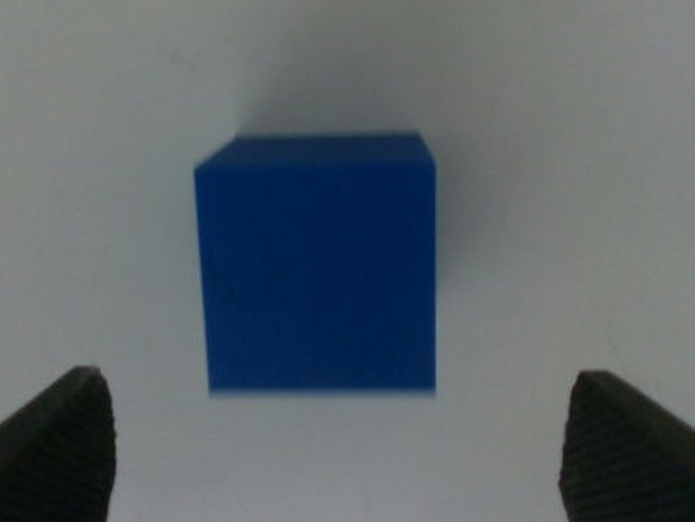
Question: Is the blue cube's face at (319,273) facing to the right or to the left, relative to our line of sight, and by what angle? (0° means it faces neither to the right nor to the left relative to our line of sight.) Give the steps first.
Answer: Normal (right, down, forward): x=0.00, y=0.23, z=-0.97
Result: left by 2°

